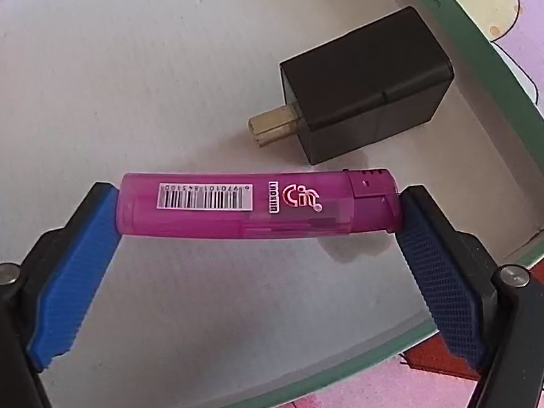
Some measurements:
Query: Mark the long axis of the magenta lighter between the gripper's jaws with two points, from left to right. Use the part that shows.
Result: (115, 207) and (401, 196)
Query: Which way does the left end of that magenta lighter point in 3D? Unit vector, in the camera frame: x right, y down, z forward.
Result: [-1.00, 0.04, -0.05]
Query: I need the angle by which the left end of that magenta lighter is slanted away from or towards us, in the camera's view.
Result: towards us by 1°
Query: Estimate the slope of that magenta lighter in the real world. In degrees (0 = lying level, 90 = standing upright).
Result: 5°
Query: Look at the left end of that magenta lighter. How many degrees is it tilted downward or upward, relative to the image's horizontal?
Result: downward by 2°
